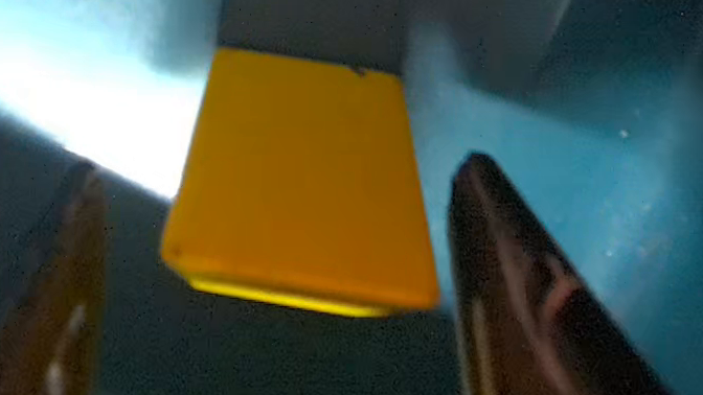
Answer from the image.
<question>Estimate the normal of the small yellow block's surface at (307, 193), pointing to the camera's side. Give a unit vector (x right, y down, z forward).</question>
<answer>(0.17, -0.61, -0.77)</answer>
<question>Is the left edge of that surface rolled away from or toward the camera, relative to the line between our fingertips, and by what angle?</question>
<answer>Toward the camera by 6 degrees</answer>
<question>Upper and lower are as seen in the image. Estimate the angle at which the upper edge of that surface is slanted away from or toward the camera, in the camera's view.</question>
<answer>Away from the camera by 38 degrees</answer>
